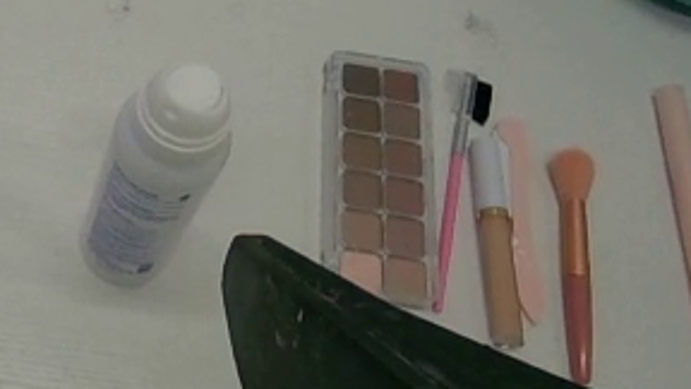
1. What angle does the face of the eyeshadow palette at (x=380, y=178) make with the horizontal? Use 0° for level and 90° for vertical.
1°
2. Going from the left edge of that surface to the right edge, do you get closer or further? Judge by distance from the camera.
further
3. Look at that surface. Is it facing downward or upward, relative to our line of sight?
upward
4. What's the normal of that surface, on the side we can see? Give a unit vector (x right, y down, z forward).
[0.34, -0.38, -0.86]
